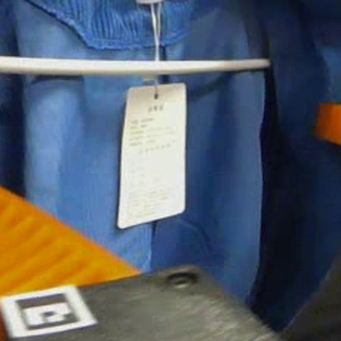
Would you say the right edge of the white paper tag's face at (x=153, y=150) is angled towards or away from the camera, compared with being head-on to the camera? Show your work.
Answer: Normal (right, down, forward): (0.68, 0.21, -0.71)
Result: away
